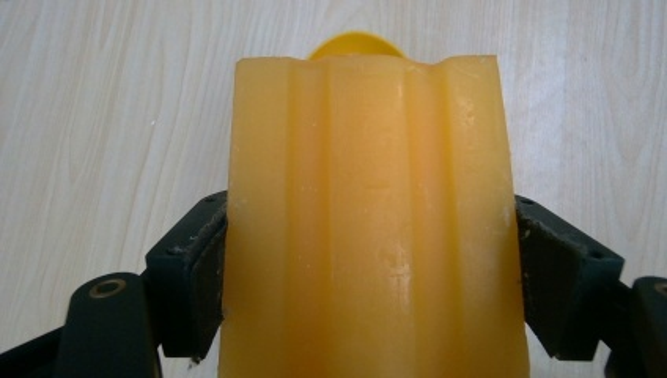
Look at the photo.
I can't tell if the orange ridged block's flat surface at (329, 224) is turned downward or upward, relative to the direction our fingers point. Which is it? Up.
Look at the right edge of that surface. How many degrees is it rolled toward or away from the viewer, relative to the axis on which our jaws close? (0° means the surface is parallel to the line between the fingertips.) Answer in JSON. {"direction": "toward", "degrees": 8}
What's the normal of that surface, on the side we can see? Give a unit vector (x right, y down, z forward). [-0.15, -0.15, -0.98]
